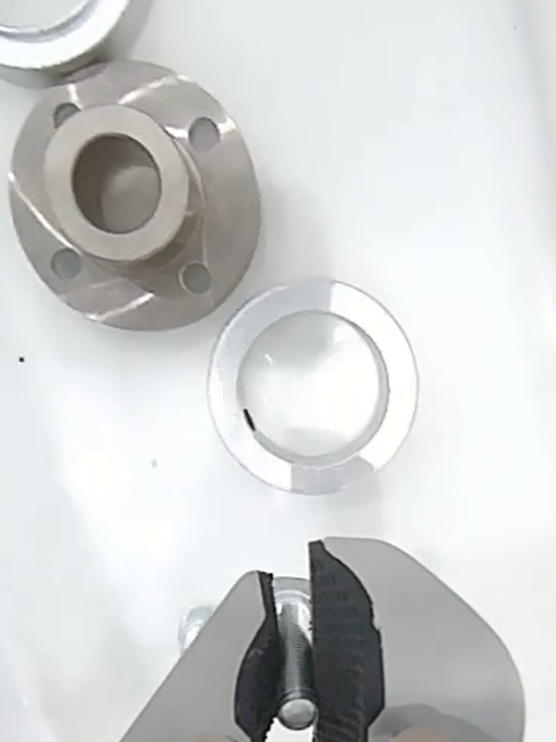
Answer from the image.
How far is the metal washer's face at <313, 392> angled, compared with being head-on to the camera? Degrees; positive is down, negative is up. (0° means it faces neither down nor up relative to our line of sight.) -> 4
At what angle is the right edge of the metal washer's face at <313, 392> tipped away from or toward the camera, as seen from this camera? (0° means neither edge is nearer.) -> 0°
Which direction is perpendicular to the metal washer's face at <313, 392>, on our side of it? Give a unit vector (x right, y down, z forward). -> (-0.04, 0.05, -1.00)
